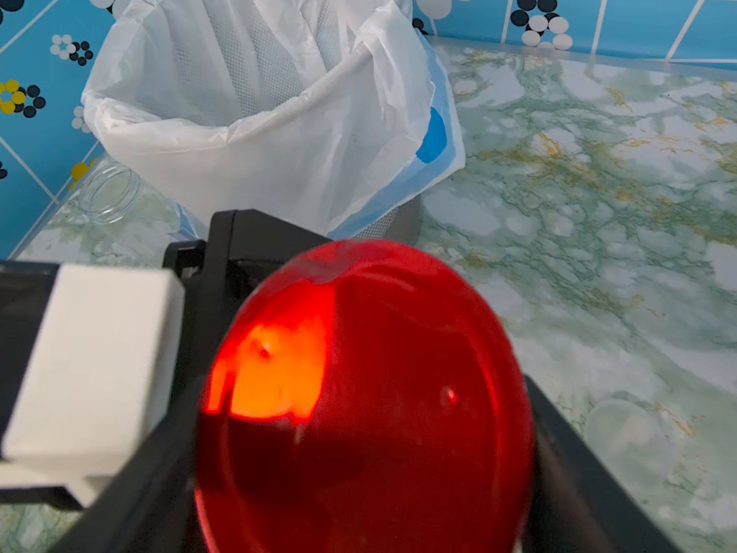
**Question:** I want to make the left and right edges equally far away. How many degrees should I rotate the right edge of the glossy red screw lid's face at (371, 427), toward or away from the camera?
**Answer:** turn it 1° away from the camera

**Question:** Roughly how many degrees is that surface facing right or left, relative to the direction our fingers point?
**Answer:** 5° left

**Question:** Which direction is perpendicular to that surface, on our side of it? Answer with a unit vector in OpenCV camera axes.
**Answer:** x=-0.02, y=-0.04, z=-1.00

